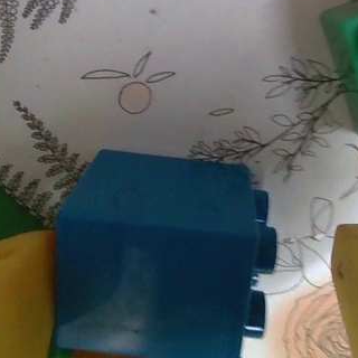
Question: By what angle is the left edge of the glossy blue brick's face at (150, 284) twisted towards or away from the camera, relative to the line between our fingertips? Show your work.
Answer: Normal (right, down, forward): [-0.09, 0.40, -0.91]
Line between the fingertips: [1.00, -0.01, -0.04]
Result: 4 degrees away.

